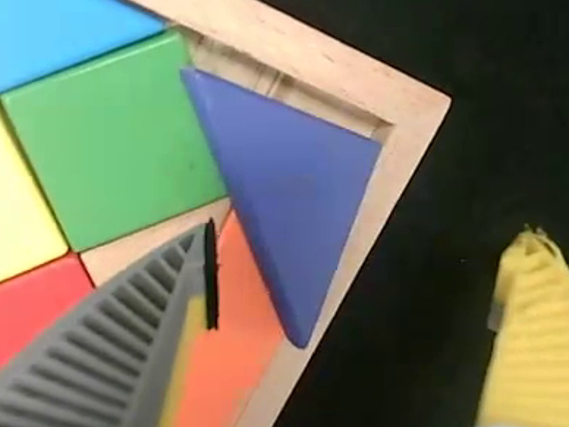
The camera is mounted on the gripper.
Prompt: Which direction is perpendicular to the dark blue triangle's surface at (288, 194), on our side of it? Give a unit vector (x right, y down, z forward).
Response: [0.28, 0.40, -0.87]

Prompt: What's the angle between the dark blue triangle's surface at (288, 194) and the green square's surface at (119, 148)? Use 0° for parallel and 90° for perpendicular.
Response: 2°

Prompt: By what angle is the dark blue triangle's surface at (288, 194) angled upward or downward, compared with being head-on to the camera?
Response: 23° down

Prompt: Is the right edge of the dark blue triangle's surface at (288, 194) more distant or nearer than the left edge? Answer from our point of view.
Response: more distant

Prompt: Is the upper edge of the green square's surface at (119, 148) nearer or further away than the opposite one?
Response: nearer

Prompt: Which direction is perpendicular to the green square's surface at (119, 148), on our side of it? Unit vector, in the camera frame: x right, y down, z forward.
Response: [0.24, 0.41, -0.88]

